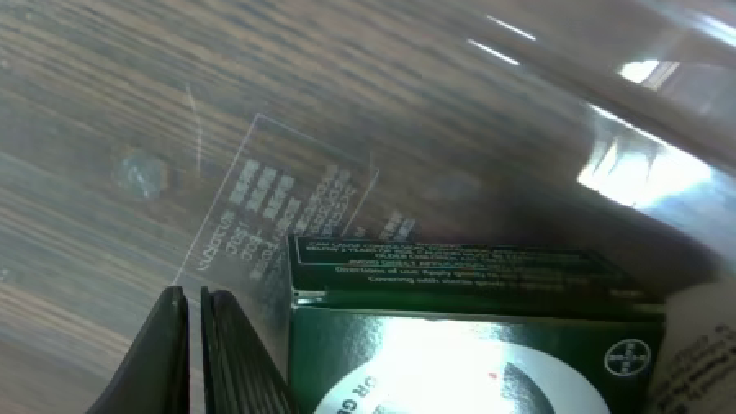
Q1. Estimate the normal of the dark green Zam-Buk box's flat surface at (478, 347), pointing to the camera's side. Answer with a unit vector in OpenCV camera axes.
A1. x=0.18, y=0.39, z=-0.90

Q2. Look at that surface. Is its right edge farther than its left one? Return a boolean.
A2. true

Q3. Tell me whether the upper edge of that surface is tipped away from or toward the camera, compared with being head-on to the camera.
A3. toward the camera

